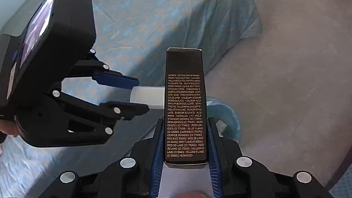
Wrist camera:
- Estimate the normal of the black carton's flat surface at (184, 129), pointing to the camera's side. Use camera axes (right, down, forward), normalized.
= x=-0.01, y=-0.47, z=-0.88
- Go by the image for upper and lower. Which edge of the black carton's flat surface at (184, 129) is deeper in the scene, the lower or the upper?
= Upper.
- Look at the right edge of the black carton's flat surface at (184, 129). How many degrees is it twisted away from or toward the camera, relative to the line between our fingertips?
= Away by 1°.
